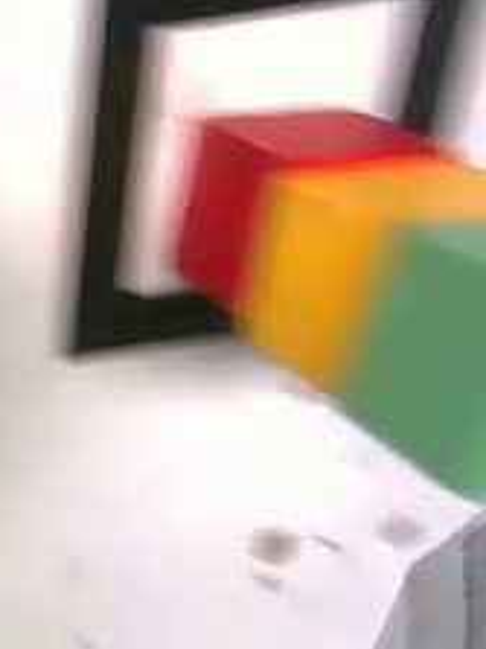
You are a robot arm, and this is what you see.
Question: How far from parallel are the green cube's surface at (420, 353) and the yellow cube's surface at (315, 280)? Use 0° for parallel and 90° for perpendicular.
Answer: 3 degrees

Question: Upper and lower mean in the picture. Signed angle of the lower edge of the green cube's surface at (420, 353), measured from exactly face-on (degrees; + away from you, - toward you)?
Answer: 6

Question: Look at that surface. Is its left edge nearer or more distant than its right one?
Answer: More distant

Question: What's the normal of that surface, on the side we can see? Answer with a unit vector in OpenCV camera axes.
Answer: x=-0.82, y=0.07, z=-0.57

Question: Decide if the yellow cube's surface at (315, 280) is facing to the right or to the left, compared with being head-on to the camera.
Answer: Left

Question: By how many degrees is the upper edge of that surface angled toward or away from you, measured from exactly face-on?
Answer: Toward by 10 degrees

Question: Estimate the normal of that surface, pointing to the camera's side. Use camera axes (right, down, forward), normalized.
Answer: x=-0.81, y=0.12, z=-0.57

